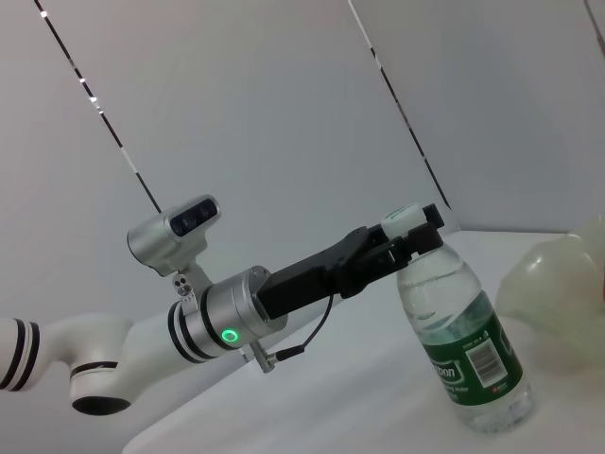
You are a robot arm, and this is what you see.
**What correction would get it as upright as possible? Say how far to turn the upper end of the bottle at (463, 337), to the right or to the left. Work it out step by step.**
Ends: upper (424, 252); lower (505, 430)
Axis, lower to upper (right, down, forward): x=-0.41, y=-0.91, z=-0.04
Up: x=-0.46, y=-0.87, z=-0.15
Result: turn it 2 degrees left

